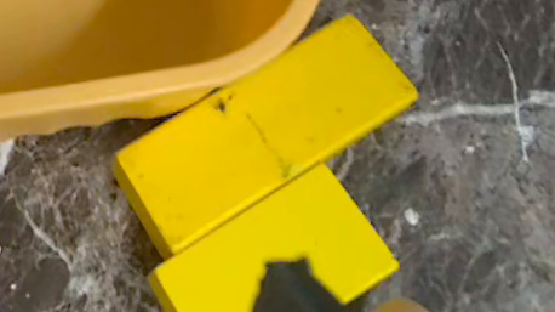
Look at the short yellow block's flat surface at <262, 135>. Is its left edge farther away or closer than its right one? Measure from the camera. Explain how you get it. Normal (right, down, forward): x=0.28, y=-0.24, z=-0.93
Result: Closer
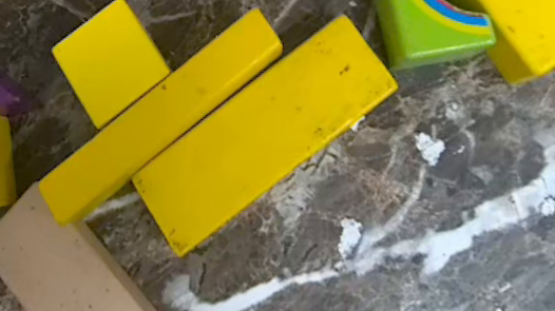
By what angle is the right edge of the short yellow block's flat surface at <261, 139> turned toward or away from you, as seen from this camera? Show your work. Normal (right, down, forward): x=0.00, y=-0.02, z=-1.00
Result: 1° toward
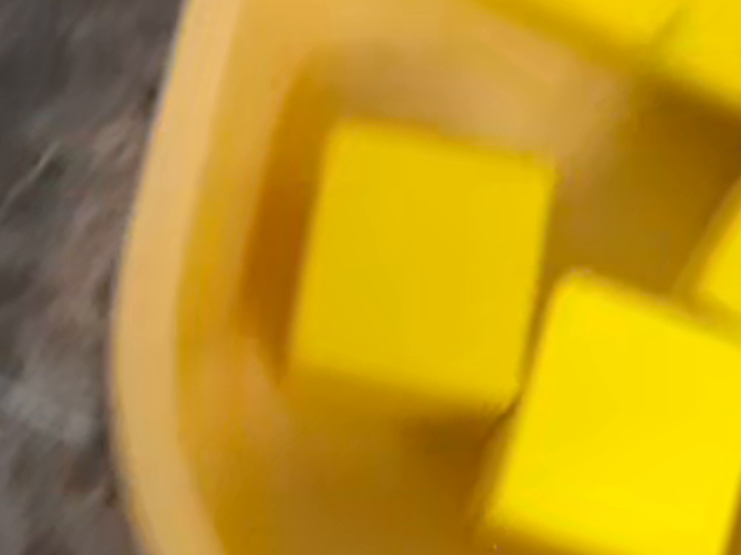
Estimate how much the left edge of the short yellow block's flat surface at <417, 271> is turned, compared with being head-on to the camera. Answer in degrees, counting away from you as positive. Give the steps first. Normal (right, down, forward): x=0.09, y=-0.21, z=-0.97
Result: -7
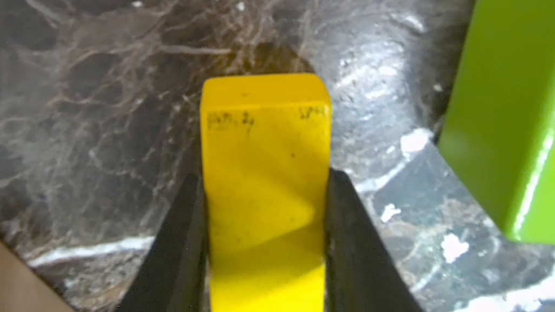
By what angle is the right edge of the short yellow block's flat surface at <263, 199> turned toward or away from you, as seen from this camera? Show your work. Normal (right, down, forward): x=0.10, y=0.57, z=-0.82
Result: 5° away
